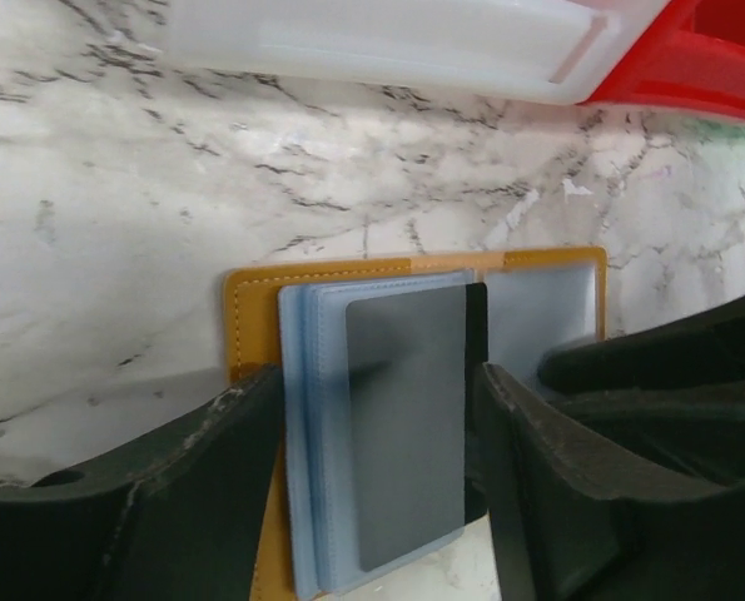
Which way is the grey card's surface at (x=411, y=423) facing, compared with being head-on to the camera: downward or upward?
Downward
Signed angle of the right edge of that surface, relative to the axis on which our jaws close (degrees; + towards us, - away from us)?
-35
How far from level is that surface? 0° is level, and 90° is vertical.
3 degrees
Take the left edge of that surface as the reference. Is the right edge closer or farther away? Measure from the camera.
Farther away
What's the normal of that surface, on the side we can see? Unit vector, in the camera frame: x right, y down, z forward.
[0.53, 0.10, -0.84]
